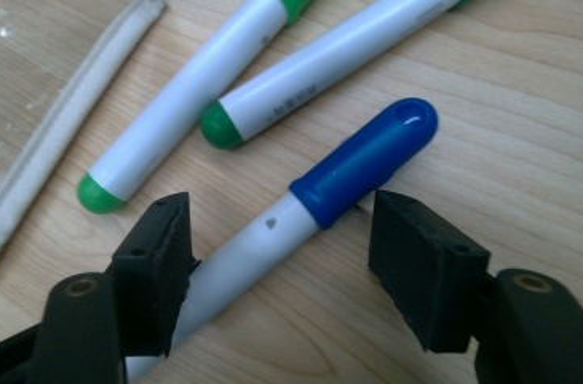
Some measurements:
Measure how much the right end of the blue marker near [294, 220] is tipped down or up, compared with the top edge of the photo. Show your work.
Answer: Ends: right [431, 106]; left [162, 329]
Result: up by 40°
